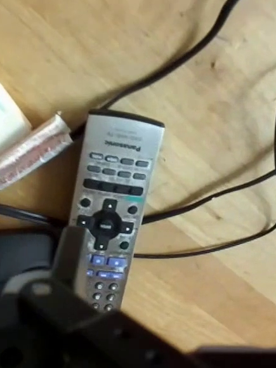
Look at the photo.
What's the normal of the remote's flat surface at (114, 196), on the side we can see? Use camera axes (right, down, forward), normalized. (0.08, 0.32, -0.94)
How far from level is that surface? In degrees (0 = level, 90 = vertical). 4 degrees
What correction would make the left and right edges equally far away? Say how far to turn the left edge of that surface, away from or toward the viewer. turn it away from the viewer by 2 degrees
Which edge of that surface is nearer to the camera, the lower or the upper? the upper edge
